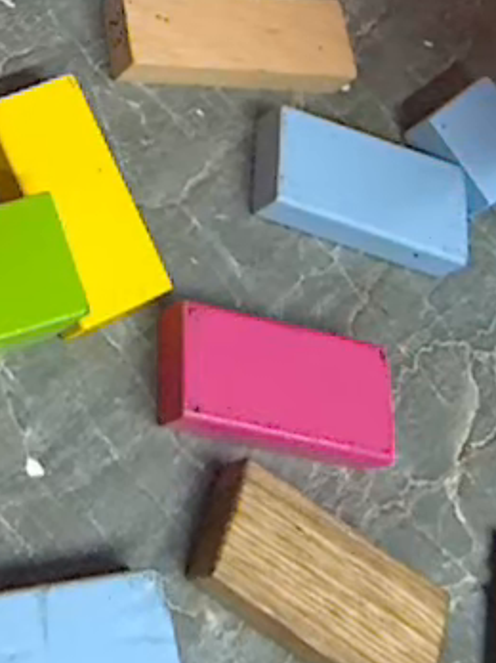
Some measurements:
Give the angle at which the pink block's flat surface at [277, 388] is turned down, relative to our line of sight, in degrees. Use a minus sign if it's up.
-13

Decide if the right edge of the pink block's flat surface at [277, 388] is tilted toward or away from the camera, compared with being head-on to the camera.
Away

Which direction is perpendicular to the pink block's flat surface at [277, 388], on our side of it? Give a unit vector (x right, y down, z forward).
(0.49, -0.22, -0.85)

